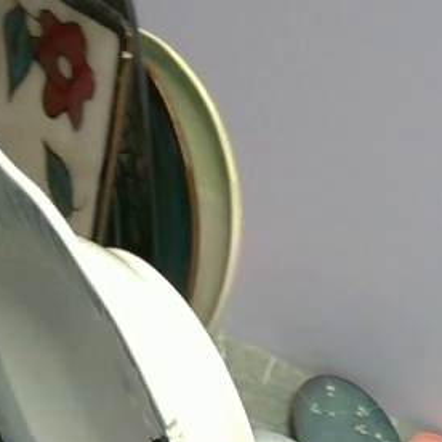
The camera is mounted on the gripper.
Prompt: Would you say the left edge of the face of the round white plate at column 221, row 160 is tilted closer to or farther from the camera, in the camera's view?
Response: Farther from the camera.

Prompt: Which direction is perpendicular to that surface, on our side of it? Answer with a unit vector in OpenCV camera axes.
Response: x=-0.51, y=-0.03, z=-0.86

